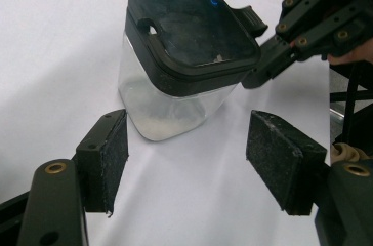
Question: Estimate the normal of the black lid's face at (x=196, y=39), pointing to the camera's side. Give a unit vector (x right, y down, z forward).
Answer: [0.30, -0.43, -0.85]

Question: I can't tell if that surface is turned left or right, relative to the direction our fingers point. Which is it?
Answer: right

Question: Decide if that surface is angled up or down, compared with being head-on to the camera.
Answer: up

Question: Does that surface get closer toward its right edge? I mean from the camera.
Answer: no

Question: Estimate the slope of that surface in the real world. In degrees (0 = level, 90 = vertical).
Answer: 3°

